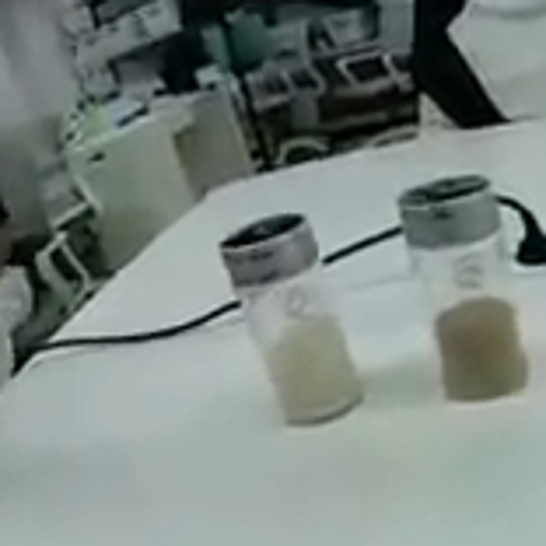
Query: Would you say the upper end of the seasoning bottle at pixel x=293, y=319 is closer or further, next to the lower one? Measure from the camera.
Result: closer
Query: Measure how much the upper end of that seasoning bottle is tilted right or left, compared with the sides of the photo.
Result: left by 20°
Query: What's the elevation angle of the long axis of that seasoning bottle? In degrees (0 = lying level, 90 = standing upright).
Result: 89°
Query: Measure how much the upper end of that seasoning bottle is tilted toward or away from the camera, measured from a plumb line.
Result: away from the camera by 1°
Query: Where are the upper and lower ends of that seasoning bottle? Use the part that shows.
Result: x=258, y=220 and x=329, y=418
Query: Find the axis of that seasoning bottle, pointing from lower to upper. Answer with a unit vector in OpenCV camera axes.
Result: [-0.33, -0.90, -0.29]
